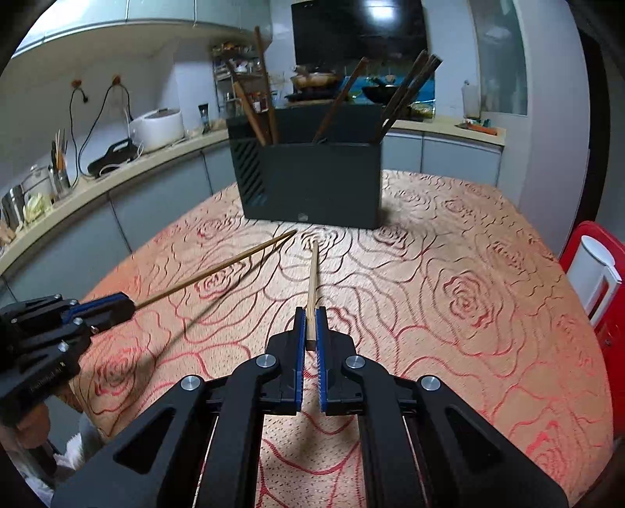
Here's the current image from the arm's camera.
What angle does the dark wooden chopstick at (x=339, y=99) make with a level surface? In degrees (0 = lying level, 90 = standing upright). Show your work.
Ends: upper (x=366, y=58); lower (x=313, y=143)
Axis, lower to upper (right, down, forward): x=0.41, y=-0.43, z=-0.81
Up: x=-0.07, y=-0.82, z=-0.57
Result: 51°
